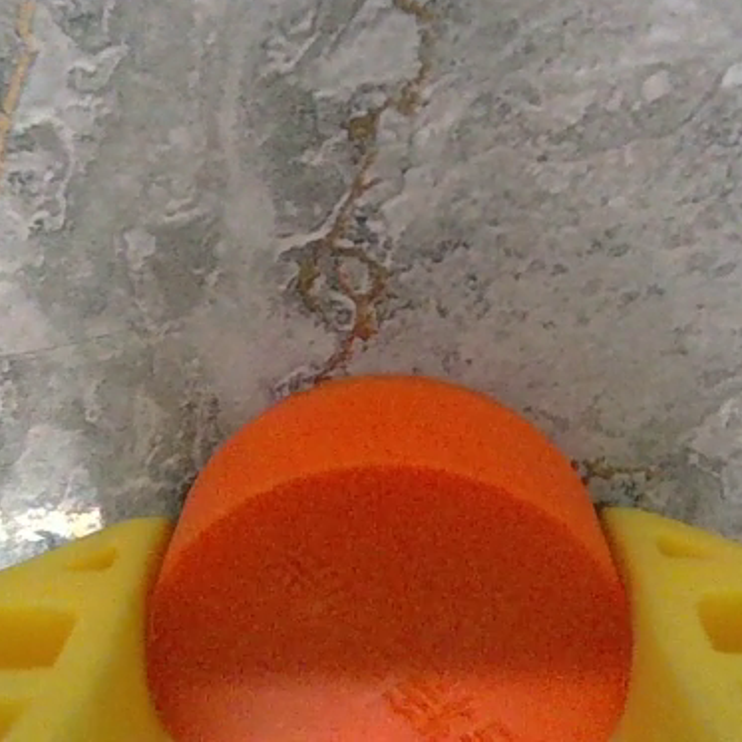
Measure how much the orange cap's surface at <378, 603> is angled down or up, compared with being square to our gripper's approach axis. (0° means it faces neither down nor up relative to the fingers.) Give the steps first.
Normal (right, down, forward): (-0.03, 0.34, -0.94)
Fingers: (0.00, -0.54, 0.84)
Result: Up by 13°

